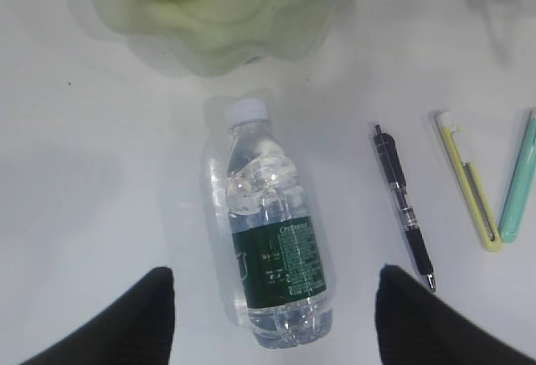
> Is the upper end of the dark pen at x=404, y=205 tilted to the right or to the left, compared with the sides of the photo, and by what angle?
18° to the left
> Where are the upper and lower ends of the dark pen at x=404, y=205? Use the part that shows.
x=378, y=124 and x=432, y=292
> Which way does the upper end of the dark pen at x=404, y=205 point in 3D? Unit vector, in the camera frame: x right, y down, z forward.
x=-0.27, y=-0.96, z=0.11
